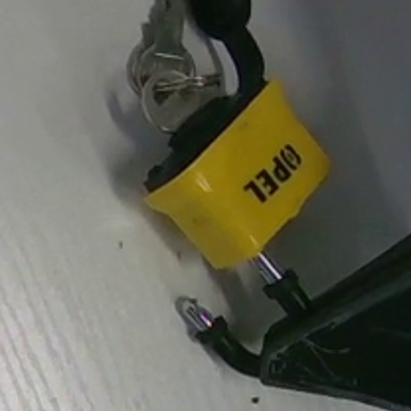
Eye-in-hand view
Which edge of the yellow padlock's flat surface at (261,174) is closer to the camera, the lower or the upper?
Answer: lower
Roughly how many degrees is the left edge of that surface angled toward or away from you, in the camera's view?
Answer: 42 deg toward
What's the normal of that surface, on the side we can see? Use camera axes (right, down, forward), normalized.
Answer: x=0.63, y=-0.12, z=-0.77
